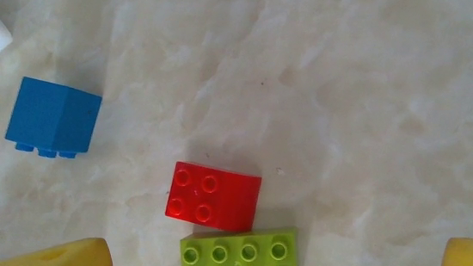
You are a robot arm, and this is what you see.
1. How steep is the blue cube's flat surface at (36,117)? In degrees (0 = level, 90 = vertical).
2°.
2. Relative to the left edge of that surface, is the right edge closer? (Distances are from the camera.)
Yes.
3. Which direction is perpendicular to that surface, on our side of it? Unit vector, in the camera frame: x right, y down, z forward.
x=-0.21, y=-0.11, z=-0.97
